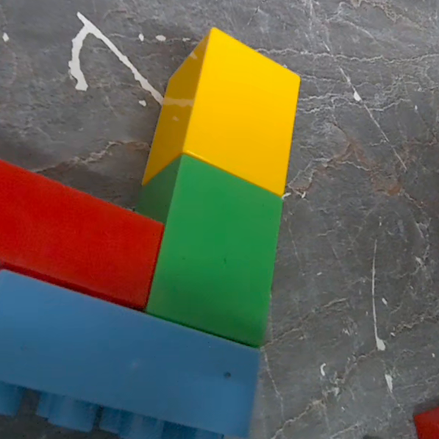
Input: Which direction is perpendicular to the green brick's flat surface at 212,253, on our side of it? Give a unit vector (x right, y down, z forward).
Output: (0.48, -0.22, -0.85)
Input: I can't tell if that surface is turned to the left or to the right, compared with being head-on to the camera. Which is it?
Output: Right.
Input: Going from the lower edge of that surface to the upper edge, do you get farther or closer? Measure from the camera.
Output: Farther.
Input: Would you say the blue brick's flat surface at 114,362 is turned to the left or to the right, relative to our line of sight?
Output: Right.
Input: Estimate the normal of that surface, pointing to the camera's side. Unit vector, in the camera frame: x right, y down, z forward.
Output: (0.47, -0.19, -0.86)
